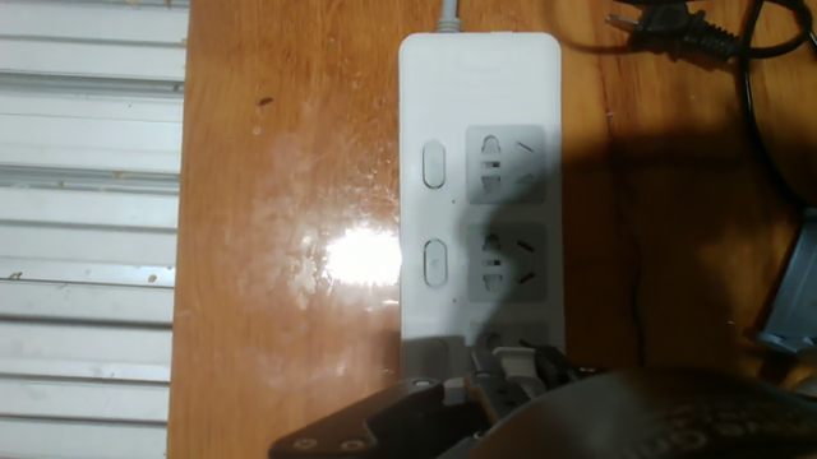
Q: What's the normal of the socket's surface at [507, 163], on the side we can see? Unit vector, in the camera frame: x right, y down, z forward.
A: [0.00, -0.02, -1.00]
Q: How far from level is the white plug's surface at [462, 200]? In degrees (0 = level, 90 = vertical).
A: 1°
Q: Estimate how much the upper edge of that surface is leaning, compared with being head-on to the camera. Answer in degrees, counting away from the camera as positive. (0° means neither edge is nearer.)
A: 4
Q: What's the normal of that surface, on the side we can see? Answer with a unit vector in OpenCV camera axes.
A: [-0.01, -0.03, -1.00]
